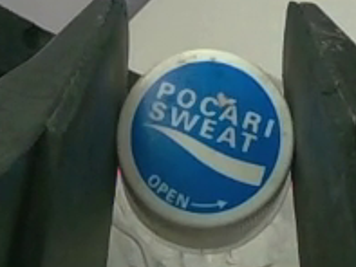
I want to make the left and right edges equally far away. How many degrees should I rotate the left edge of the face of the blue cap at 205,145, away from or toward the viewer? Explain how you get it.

Normal (right, down, forward): [-0.02, -0.23, -0.97]
Result: 0 degrees

